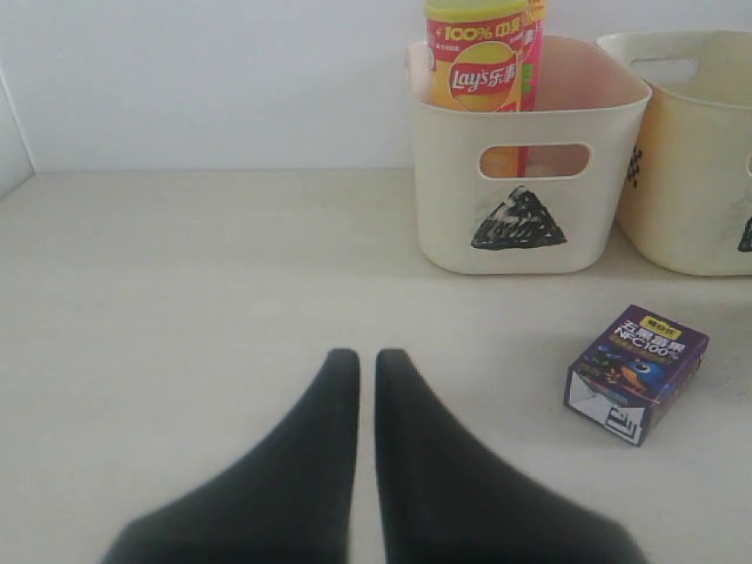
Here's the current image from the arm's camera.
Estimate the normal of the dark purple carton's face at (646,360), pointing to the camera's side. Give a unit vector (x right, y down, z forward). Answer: [-0.04, -0.83, -0.56]
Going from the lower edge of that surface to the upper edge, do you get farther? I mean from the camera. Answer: Yep.
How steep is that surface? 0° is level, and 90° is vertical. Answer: 0 degrees.
